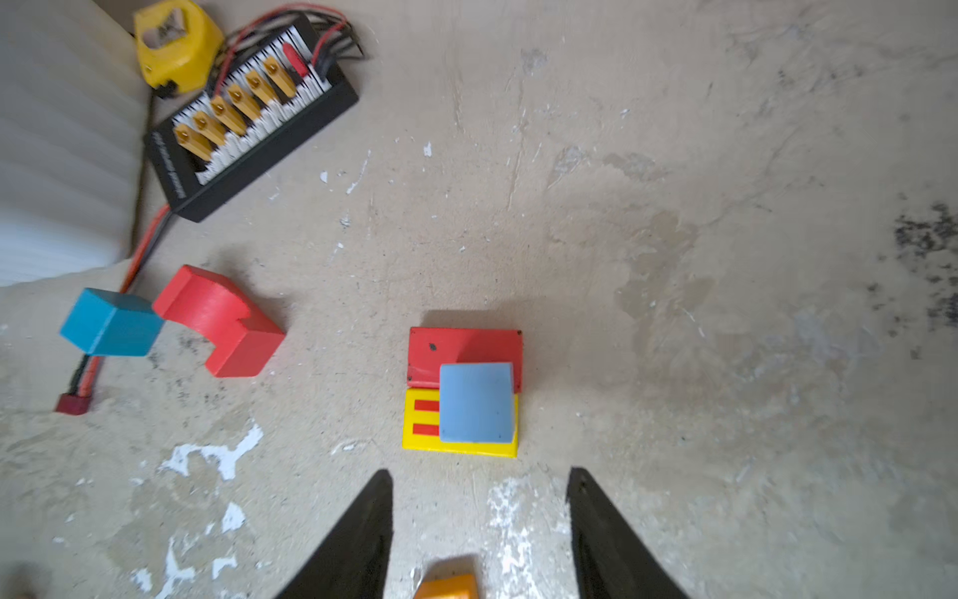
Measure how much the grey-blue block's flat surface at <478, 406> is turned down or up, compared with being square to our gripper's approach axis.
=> up by 38 degrees
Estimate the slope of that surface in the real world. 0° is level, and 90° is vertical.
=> 0 degrees
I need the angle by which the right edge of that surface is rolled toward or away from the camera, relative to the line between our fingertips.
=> toward by 9 degrees
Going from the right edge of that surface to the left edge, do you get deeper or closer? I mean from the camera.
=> deeper
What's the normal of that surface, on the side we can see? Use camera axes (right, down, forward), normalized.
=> x=-0.14, y=-0.18, z=-0.97
